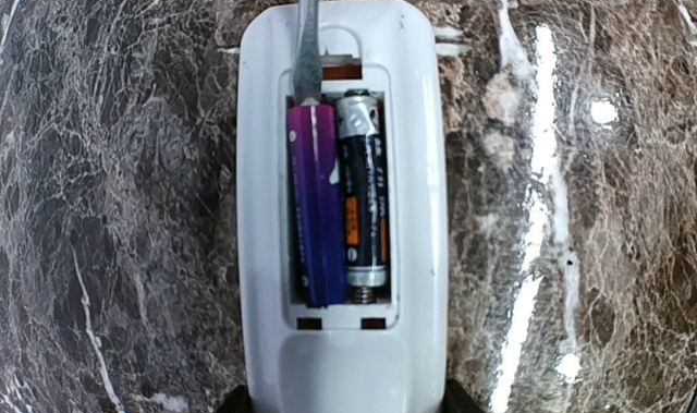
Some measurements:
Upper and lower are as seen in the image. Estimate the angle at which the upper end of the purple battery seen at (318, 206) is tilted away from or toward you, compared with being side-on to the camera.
Toward me by 1°.
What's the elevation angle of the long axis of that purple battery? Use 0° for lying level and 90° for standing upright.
1°.
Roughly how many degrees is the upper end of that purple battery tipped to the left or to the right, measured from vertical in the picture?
To the left by 6°.
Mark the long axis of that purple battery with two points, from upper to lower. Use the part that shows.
(309, 106) and (329, 306)
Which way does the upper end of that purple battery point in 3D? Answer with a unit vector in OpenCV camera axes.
x=-0.10, y=-0.99, z=-0.02
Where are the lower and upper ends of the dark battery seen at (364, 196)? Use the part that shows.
(369, 302) and (357, 90)
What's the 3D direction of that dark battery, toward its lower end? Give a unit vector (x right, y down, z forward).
x=0.06, y=1.00, z=0.00
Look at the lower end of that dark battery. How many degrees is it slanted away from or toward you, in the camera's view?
Toward me by 2°.
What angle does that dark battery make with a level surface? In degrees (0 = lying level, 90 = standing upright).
2°.
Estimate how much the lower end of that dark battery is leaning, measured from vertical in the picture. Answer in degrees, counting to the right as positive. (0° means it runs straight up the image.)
3
